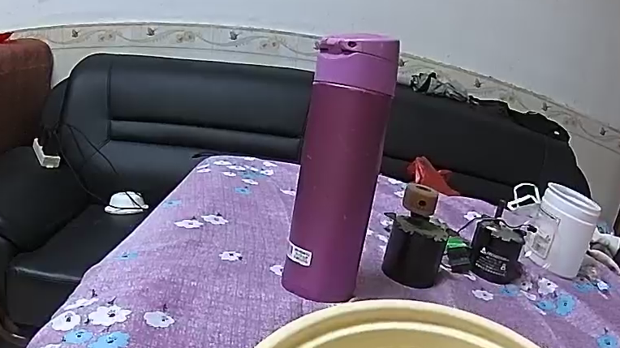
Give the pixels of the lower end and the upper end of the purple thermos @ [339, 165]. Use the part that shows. [314, 301] and [360, 30]
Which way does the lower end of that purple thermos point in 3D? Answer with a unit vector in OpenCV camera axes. [-0.16, 0.97, 0.18]
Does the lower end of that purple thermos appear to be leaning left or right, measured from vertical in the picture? left
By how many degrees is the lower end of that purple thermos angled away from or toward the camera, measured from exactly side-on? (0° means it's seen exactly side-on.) away from the camera by 10°
